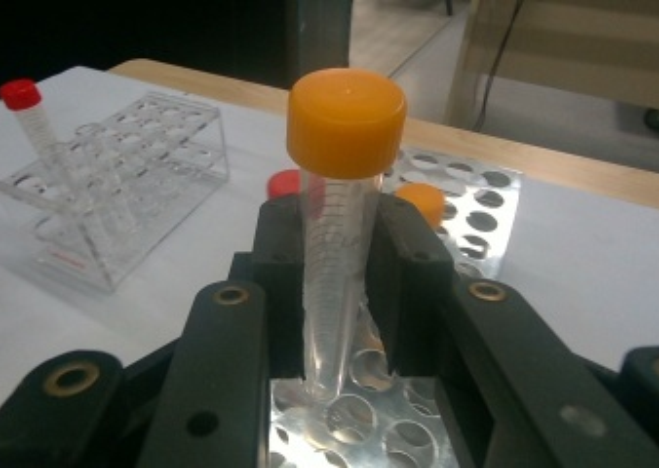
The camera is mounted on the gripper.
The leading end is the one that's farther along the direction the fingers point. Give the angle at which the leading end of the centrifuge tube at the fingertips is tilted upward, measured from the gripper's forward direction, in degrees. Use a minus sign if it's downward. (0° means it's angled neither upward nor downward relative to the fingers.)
-64
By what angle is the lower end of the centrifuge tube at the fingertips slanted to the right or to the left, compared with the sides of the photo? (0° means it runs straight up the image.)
Left by 6°
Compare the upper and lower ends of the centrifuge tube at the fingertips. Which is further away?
Lower
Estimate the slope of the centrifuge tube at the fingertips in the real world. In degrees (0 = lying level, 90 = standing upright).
88°
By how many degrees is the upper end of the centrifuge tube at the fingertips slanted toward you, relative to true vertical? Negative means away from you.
1
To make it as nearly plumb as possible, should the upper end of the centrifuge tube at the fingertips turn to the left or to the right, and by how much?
Turn it left by 2°
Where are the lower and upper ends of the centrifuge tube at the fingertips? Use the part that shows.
[320, 400] and [355, 69]
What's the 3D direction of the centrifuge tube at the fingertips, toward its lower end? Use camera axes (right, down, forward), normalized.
x=-0.06, y=0.72, z=0.69
